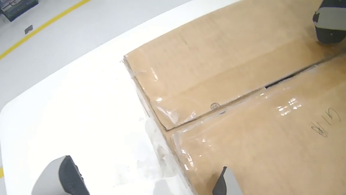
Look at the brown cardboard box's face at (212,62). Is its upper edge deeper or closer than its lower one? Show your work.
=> Normal (right, down, forward): (-0.03, -0.58, -0.82)
Result: deeper
